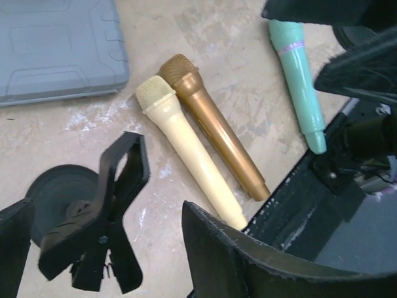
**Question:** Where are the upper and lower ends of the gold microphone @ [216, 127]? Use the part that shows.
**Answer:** [170, 58] and [263, 199]

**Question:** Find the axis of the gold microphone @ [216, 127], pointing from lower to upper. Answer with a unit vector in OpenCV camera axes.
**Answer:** (-0.53, -0.80, -0.28)

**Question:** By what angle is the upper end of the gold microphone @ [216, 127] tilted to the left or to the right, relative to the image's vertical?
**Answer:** 34° to the left

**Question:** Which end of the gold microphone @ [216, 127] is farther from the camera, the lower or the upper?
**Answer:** The lower end

